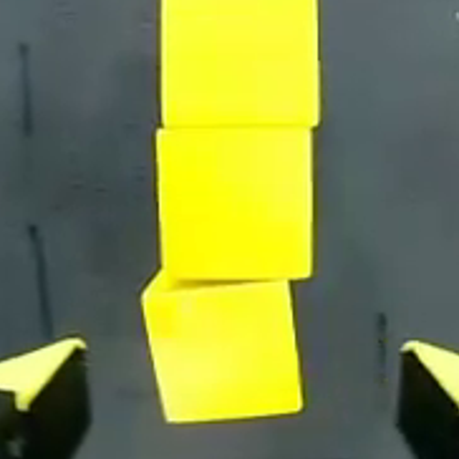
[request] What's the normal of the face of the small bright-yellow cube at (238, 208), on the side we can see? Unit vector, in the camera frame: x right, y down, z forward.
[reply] x=-0.02, y=0.17, z=-0.99
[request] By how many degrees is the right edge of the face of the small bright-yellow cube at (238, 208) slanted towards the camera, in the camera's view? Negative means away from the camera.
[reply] 0
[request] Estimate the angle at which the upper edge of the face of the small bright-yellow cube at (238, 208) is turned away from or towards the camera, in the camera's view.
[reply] 7 deg towards
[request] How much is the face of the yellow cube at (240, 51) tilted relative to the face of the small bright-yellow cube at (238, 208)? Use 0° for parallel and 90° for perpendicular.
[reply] 0 deg
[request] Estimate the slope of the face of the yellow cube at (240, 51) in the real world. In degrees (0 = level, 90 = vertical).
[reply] 3 deg
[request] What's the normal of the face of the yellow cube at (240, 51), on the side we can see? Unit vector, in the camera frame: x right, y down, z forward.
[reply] x=-0.01, y=0.16, z=-0.99
